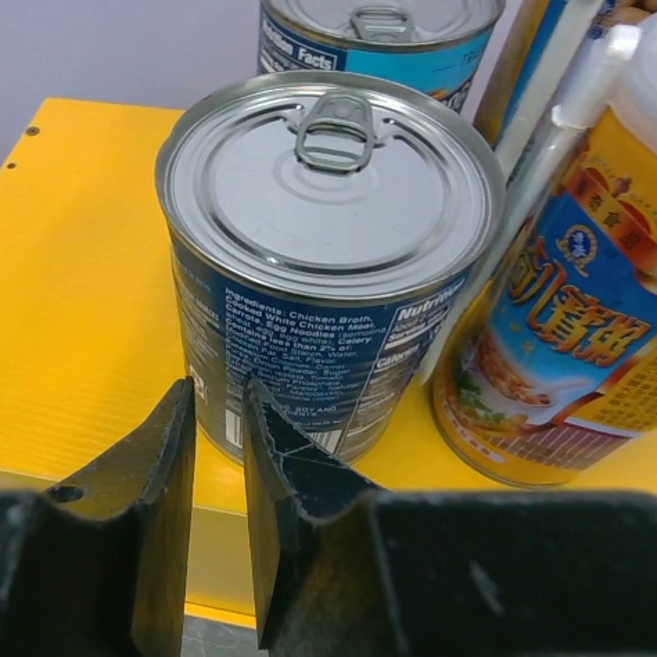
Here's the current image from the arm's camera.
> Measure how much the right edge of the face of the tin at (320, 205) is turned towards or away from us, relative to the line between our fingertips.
away from us by 1°
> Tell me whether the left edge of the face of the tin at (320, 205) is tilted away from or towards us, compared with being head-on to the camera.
towards us
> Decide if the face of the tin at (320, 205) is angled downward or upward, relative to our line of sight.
upward
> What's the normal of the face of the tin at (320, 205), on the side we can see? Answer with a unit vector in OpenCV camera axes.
x=0.19, y=-0.55, z=-0.81
